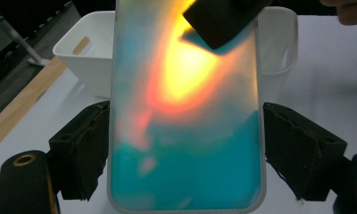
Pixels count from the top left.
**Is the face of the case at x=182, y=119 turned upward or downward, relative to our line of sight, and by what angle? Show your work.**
Normal (right, down, forward): [0.06, -0.18, -0.98]
Result: 7° up

